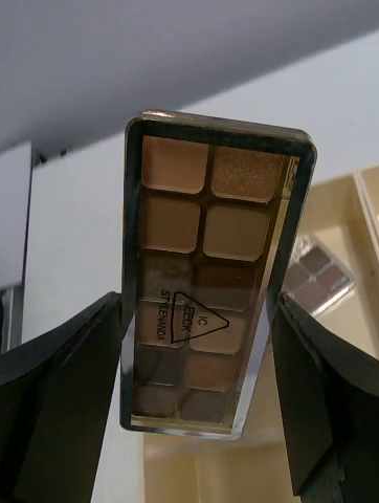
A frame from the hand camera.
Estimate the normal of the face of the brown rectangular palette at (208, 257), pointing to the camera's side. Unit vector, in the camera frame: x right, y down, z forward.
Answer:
[-0.10, 0.50, -0.86]
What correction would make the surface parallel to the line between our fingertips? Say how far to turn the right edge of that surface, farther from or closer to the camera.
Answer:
turn it farther from the camera by 2 deg
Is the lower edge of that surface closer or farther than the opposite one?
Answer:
farther
